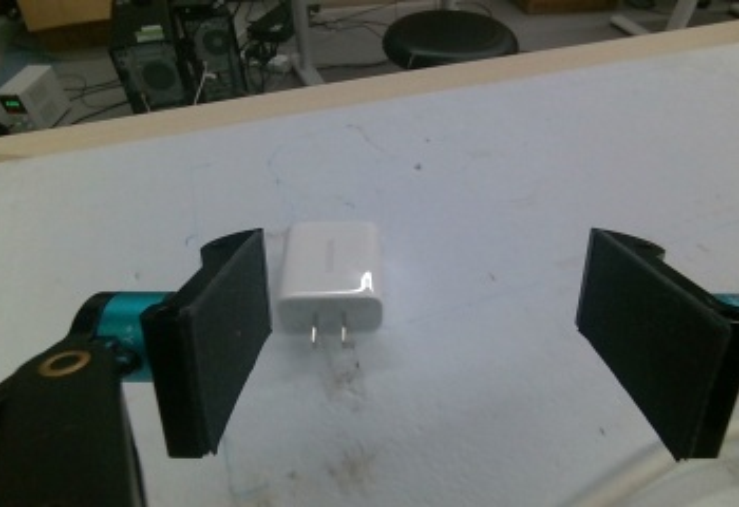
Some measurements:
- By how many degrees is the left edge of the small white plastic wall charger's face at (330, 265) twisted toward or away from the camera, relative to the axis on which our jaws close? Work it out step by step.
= Normal (right, down, forward): (0.00, -0.70, -0.71)
Line between the fingertips: (1.00, 0.00, -0.03)
Result: Toward by 2°
